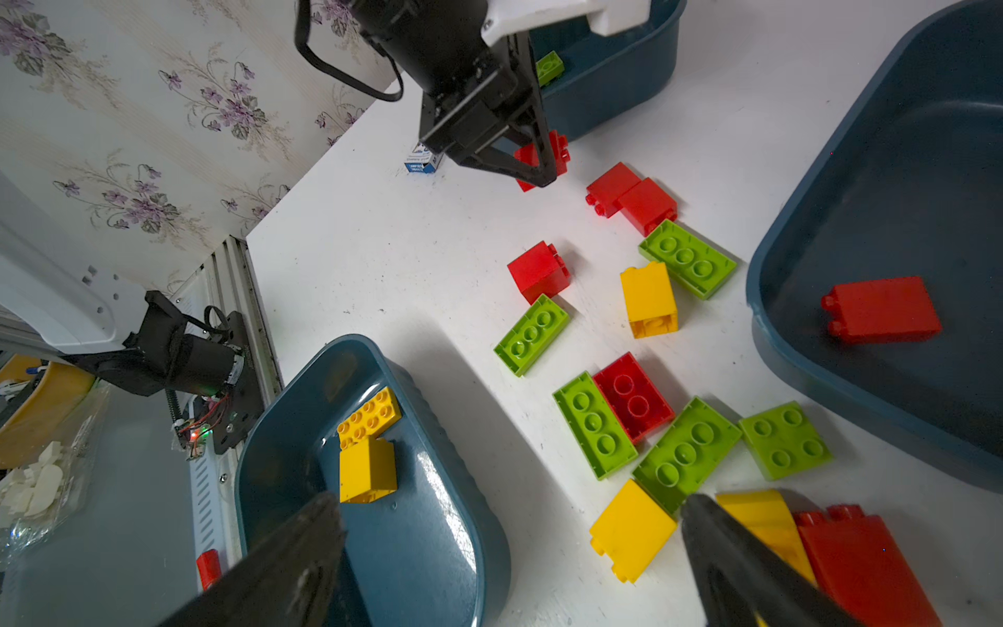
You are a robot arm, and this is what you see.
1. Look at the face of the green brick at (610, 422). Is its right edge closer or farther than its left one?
Closer
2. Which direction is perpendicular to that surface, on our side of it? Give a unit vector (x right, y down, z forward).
(-0.49, -0.37, -0.79)
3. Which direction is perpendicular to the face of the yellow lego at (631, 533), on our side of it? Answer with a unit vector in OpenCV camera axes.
(-0.42, -0.41, -0.81)
